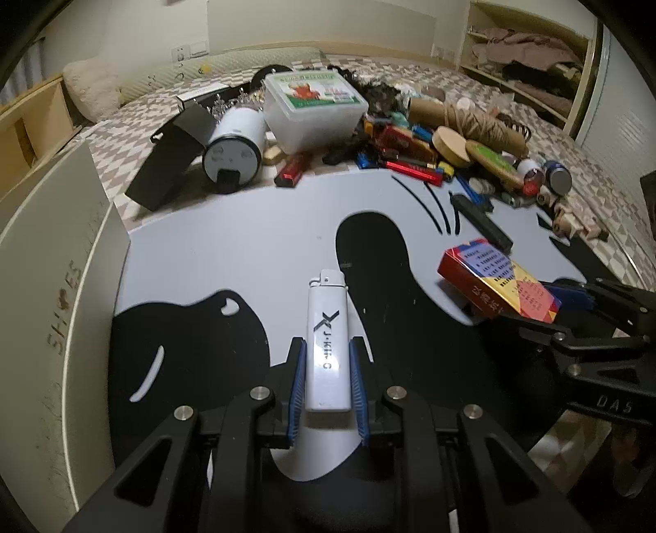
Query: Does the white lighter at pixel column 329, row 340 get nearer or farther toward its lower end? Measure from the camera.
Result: nearer
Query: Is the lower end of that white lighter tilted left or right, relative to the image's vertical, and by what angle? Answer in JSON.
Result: {"direction": "none", "degrees": 0}
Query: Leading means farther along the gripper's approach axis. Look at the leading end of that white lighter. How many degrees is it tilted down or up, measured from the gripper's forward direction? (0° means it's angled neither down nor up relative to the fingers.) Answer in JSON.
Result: {"direction": "up", "degrees": 39}
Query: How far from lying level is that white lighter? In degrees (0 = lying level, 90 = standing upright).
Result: 0 deg
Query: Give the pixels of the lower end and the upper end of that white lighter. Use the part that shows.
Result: column 329, row 411 and column 328, row 269
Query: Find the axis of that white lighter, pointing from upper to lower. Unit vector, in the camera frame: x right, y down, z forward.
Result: [0.01, 0.78, -0.63]
